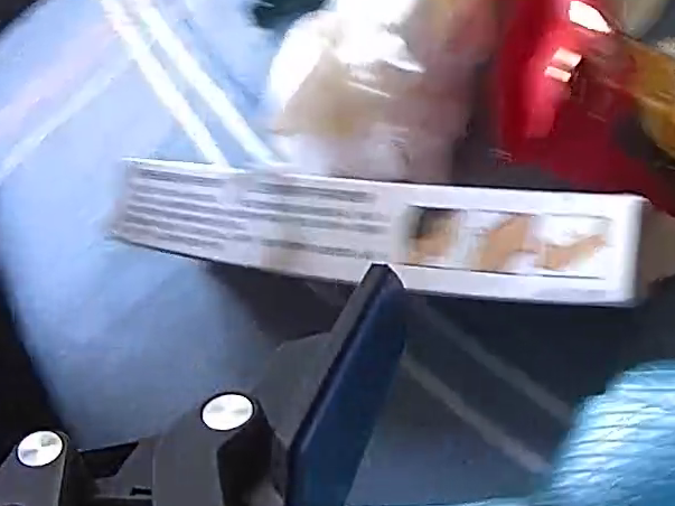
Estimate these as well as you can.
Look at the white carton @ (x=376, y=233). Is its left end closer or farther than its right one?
farther
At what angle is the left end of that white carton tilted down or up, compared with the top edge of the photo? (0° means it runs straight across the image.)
7 deg up
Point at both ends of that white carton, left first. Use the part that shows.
(x=113, y=194) and (x=643, y=257)
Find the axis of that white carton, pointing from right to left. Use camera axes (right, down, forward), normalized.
(-0.85, -0.11, 0.51)
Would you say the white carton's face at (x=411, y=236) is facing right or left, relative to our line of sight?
left
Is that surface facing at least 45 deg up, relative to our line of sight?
nope
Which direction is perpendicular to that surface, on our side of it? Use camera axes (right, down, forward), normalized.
(-0.45, -0.33, -0.83)
